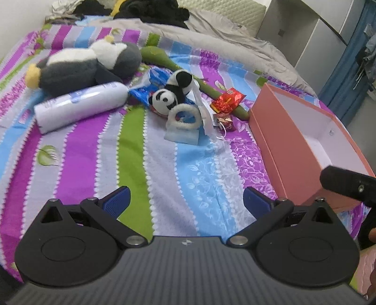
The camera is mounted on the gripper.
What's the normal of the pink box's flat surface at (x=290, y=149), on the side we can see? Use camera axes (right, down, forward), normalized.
x=-0.97, y=-0.16, z=-0.18
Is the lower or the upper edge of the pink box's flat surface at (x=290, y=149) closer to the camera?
Lower.
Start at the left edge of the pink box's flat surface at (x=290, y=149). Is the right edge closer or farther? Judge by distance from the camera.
Closer.
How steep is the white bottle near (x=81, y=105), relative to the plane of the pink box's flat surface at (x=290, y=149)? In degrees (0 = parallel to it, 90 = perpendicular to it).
43 degrees.
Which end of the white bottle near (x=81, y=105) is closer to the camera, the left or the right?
Left.
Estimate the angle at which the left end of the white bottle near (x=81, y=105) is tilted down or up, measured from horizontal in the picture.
Down by 20 degrees.
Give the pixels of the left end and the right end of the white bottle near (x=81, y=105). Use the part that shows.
(x=36, y=123) and (x=128, y=90)
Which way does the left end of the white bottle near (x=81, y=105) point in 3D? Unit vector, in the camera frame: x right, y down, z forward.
x=-0.65, y=0.41, z=-0.63
